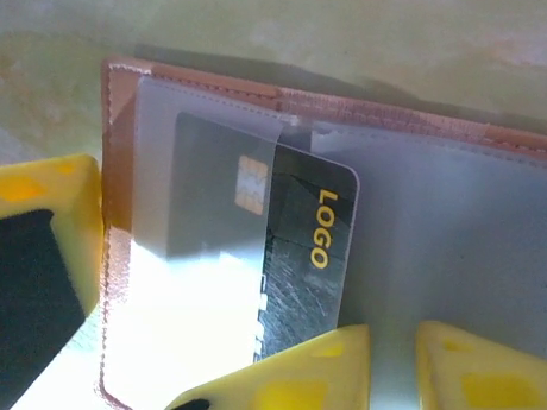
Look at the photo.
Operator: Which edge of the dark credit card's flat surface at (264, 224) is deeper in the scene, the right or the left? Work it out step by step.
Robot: Normal (right, down, forward): (-0.60, 0.21, -0.77)
Result: The left edge.
